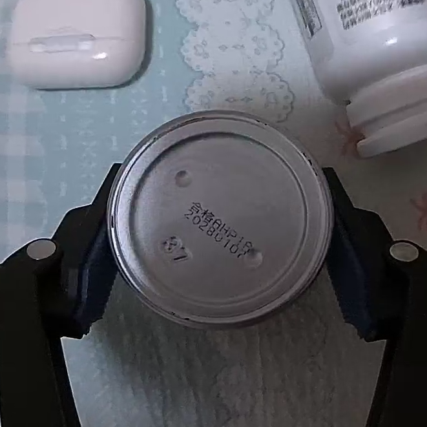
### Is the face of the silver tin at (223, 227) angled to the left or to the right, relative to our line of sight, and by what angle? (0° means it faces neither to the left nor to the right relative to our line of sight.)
1 degree to the right

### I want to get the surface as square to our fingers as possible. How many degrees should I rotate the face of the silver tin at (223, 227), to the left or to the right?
Turn it 1 degree to the left

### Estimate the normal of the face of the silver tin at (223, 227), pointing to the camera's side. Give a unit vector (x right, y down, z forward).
x=0.00, y=-0.02, z=-1.00

